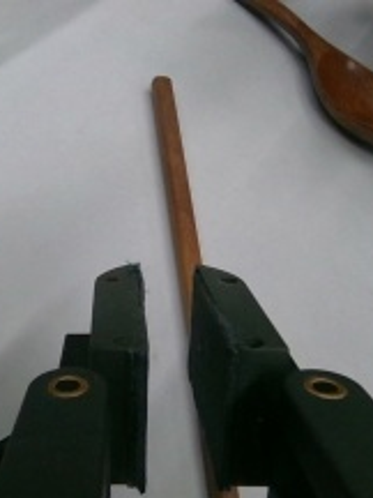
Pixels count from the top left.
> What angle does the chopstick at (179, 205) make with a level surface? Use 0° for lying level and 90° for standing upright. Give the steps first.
Ends: upper (162, 75); lower (195, 327)
Axis, lower to upper (right, down, forward): x=-0.12, y=-0.86, z=0.50
Up: x=0.28, y=-0.55, z=-0.79
Result: 3 degrees
